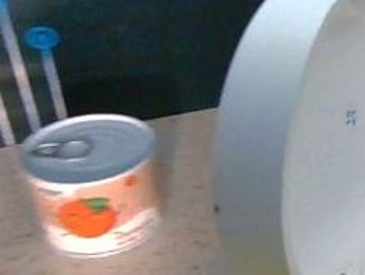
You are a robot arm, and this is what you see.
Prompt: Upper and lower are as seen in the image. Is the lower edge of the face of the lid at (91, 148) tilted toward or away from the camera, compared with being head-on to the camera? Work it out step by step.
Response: Normal (right, down, forward): x=-0.09, y=-0.81, z=-0.59
Result: toward the camera

